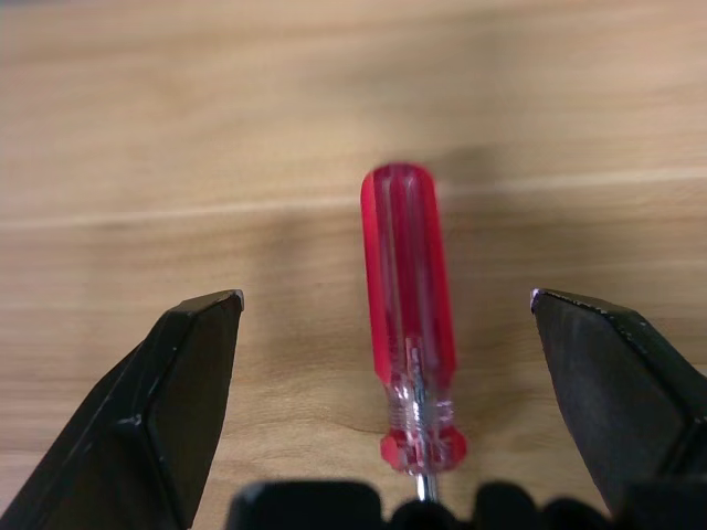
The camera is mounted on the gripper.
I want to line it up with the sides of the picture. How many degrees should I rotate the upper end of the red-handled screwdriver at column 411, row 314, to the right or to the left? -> turn it to the right by 5 degrees
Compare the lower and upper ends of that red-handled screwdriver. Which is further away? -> the upper end
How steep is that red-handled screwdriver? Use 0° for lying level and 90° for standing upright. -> 1 degree
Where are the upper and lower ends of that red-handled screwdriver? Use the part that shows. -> column 399, row 162 and column 424, row 478
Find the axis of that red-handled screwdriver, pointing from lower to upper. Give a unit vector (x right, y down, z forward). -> (-0.05, -0.97, 0.25)
